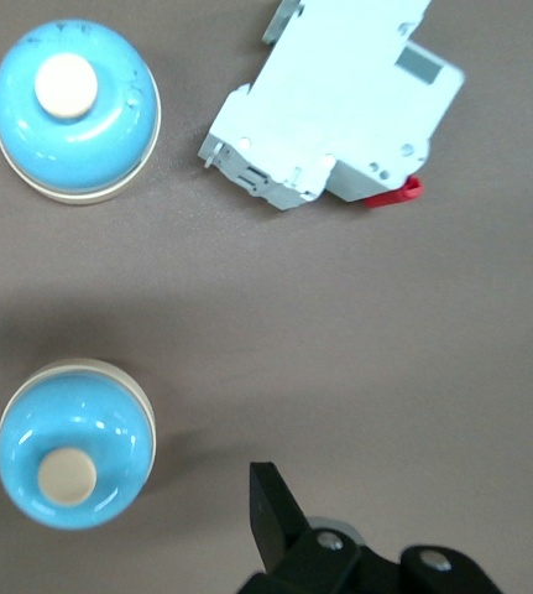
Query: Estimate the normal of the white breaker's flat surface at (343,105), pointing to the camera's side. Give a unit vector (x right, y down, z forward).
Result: (0.26, 0.06, -0.96)
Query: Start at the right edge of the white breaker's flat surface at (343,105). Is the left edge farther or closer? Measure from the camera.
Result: Closer
